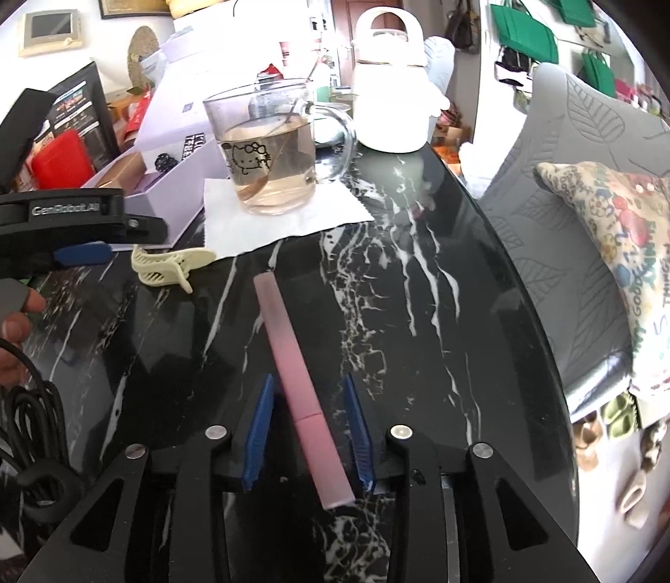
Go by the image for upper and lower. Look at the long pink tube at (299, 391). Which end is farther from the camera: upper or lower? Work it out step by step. Ends: lower (341, 506); upper (261, 273)
Axis, upper to lower (right, down, forward): [0.37, 0.69, -0.62]
Result: Upper.
